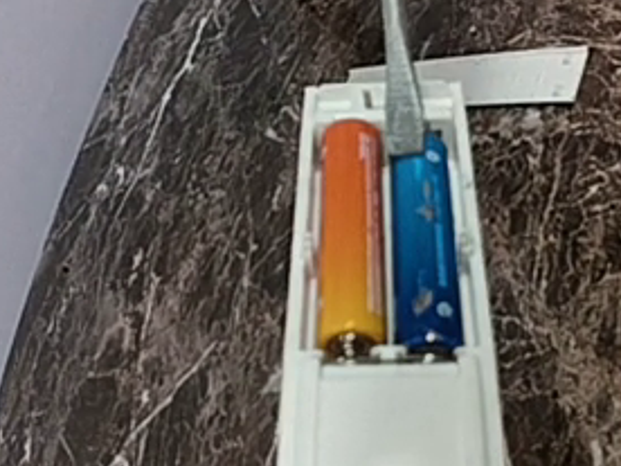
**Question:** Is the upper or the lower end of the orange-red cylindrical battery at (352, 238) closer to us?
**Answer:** lower

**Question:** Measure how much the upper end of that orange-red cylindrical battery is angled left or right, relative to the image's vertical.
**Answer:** right by 2 deg

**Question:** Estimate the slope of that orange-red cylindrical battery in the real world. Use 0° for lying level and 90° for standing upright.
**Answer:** 6 deg

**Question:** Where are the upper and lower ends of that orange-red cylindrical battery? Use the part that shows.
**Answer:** (357, 120) and (348, 357)

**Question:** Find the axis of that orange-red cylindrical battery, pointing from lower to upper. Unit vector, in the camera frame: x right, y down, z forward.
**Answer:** (0.07, -0.77, 0.64)

